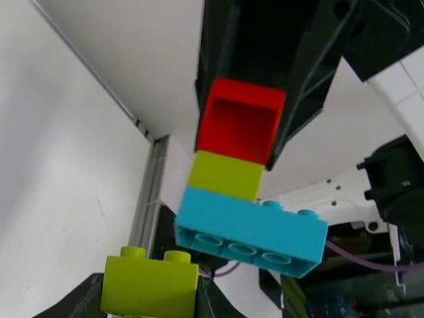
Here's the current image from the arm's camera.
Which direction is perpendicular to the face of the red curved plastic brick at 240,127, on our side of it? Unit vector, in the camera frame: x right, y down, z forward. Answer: x=-0.13, y=0.11, z=-0.99
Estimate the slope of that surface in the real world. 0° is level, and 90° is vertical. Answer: 78°.
